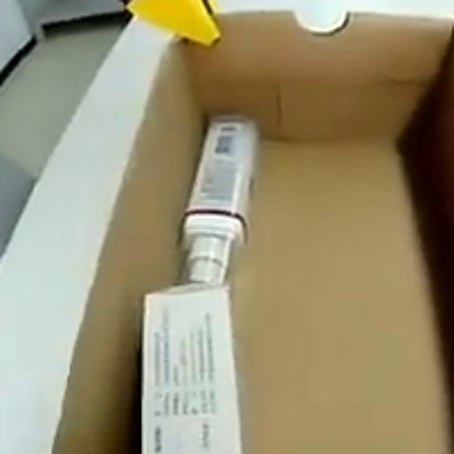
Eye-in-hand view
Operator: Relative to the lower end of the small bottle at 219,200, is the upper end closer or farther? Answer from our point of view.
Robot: Farther.
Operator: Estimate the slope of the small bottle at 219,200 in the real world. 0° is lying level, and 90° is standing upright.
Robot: 3 degrees.
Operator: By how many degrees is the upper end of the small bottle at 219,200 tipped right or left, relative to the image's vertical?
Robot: Right by 12 degrees.
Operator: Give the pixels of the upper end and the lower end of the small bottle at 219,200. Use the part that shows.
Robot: 237,116 and 201,284
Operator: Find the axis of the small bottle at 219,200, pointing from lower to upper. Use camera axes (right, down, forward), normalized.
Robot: [0.15, -0.78, 0.61]
